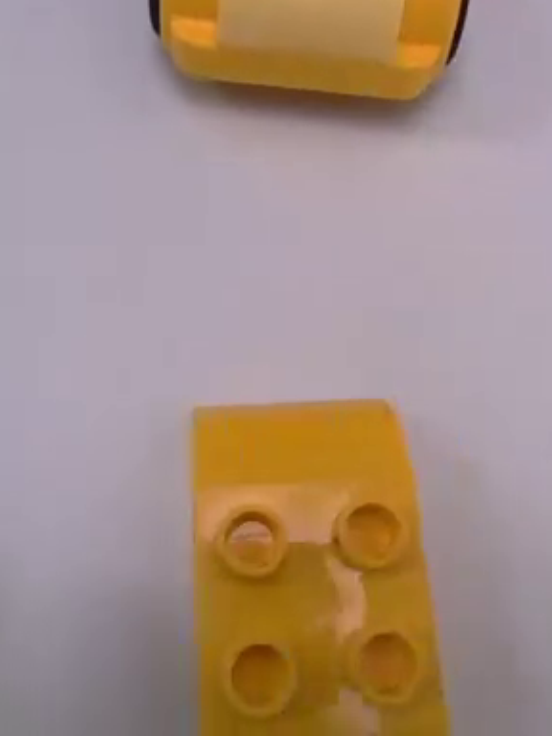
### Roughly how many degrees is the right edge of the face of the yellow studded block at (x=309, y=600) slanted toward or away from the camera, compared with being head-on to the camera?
7° away from the camera.

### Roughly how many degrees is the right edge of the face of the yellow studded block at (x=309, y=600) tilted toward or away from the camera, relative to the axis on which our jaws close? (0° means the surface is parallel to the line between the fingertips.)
5° away from the camera.

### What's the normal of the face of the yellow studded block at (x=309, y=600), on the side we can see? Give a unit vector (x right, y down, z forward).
(0.08, -0.31, -0.95)

